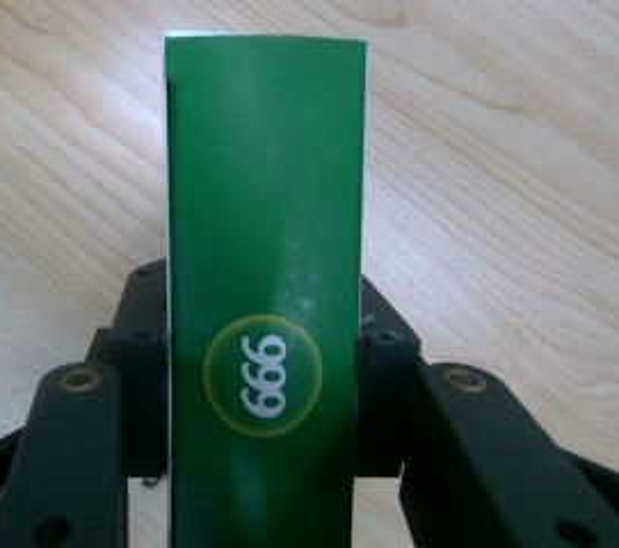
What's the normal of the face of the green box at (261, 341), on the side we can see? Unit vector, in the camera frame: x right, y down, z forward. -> [0.20, 0.08, -0.98]
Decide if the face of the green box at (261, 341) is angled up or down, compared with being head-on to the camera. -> Down.
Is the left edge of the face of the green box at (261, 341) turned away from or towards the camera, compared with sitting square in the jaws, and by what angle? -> 1 deg away.
